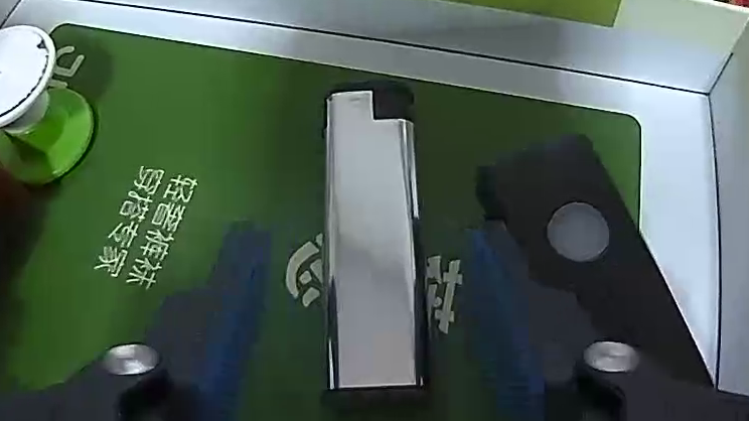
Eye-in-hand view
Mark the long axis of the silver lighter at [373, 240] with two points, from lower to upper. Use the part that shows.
[381, 396] and [364, 84]
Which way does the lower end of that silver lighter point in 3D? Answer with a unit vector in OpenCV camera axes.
x=0.05, y=0.90, z=-0.44
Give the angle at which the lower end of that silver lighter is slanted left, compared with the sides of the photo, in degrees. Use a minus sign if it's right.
-3
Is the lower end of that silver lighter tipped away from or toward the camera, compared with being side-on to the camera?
Toward.
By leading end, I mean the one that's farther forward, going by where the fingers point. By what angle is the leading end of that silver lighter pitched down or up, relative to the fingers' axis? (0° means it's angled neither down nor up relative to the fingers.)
38° up.
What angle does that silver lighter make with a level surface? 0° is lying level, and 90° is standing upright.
1°.
